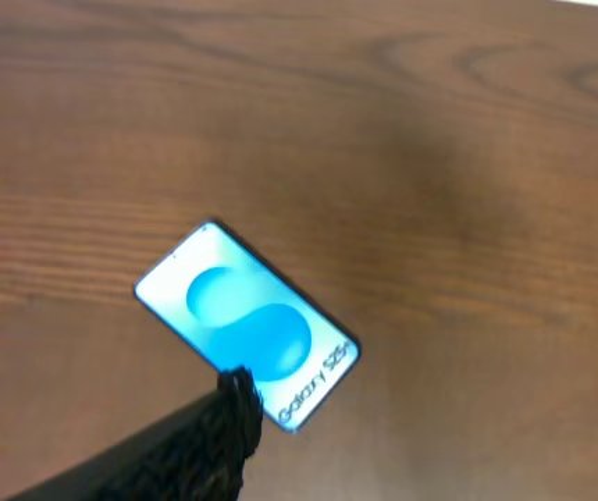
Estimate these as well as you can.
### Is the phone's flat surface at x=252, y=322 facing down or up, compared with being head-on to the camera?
Up

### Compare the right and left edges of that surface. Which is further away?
The left edge

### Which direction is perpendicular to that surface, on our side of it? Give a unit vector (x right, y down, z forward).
(-0.17, -0.31, -0.93)

